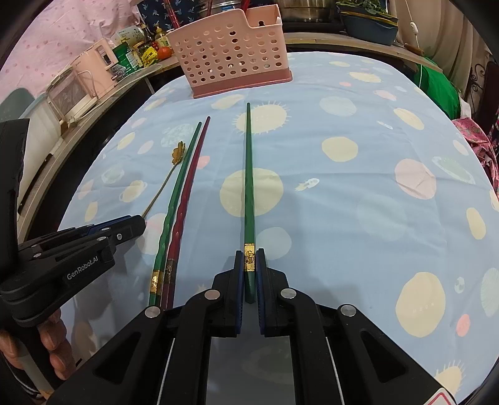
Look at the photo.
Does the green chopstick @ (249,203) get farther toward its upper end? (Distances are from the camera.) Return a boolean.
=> true
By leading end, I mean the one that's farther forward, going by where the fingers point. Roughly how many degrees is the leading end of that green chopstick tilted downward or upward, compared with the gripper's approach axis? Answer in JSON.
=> {"direction": "up", "degrees": 41}
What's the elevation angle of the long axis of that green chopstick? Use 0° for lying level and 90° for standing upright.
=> 2°
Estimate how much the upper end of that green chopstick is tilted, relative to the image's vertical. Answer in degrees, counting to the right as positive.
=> -1
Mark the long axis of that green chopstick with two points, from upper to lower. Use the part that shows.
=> (248,102) and (250,303)
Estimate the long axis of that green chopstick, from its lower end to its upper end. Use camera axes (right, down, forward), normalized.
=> [-0.01, -0.80, 0.60]
